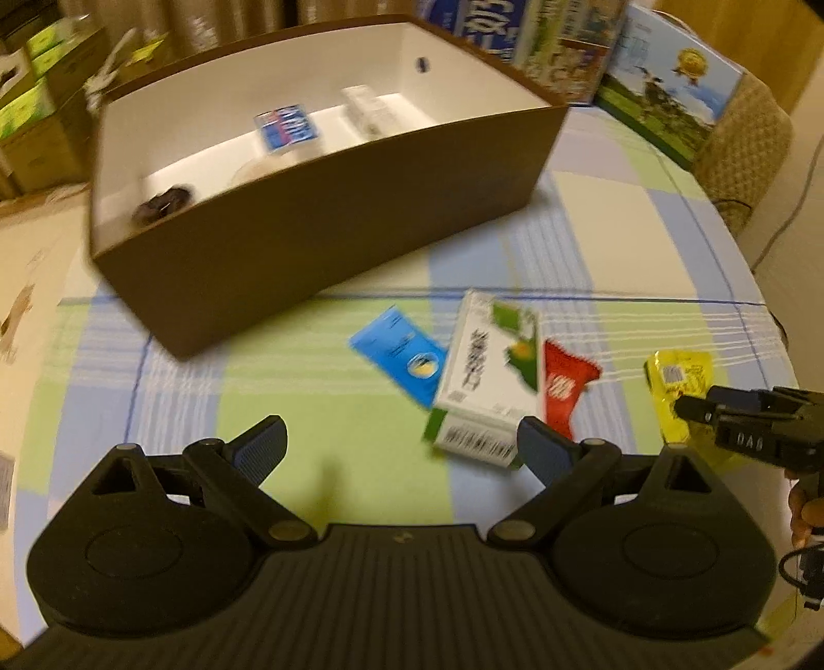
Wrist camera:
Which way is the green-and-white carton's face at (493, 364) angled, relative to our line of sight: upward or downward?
Up
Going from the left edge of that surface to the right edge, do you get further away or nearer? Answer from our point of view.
Further away
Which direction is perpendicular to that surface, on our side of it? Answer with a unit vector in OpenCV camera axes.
(0.19, -0.78, -0.60)
